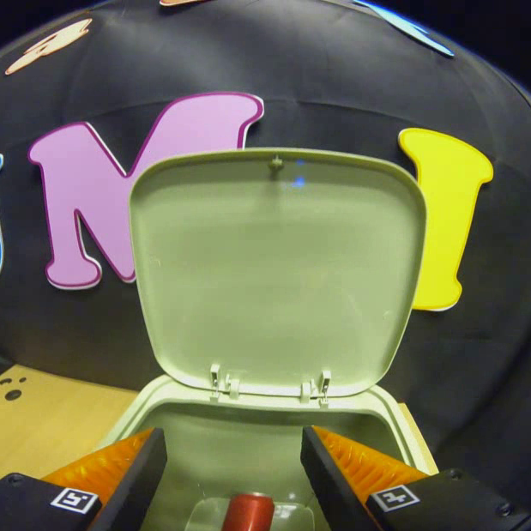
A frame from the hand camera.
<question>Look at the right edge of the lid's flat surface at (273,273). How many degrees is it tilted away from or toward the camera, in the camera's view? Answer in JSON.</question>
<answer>{"direction": "toward", "degrees": 1}</answer>
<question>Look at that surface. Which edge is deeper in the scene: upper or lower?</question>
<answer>the lower edge</answer>
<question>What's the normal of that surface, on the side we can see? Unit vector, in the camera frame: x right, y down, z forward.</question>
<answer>x=-0.04, y=0.24, z=-0.97</answer>
